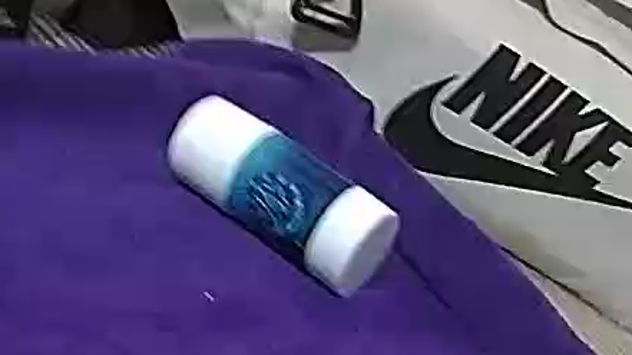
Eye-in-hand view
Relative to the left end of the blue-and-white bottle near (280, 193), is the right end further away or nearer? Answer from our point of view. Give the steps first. Ends: right (379, 268); left (176, 123)
Axis, left to right (right, down, forward): (0.77, 0.53, -0.35)
Result: Nearer
